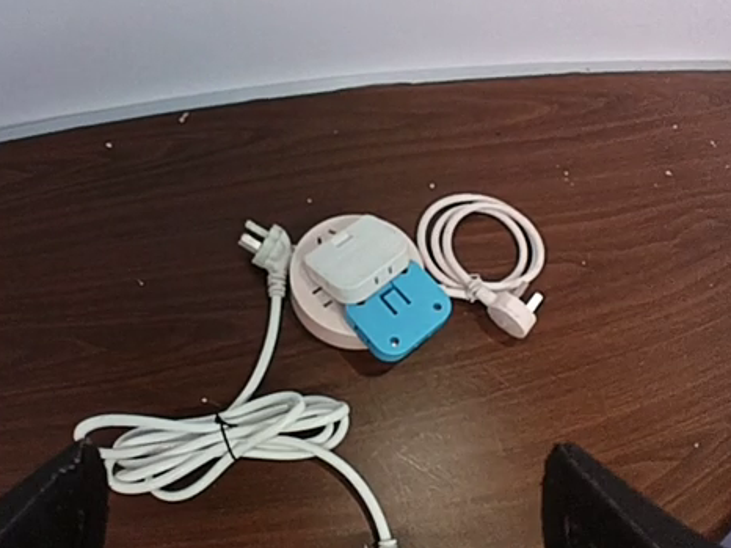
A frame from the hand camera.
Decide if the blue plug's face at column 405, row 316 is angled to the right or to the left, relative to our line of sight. To the right
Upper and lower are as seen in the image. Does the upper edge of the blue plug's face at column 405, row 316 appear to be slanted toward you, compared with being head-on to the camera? No
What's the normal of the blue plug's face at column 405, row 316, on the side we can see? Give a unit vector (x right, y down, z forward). (0.12, -0.44, -0.89)
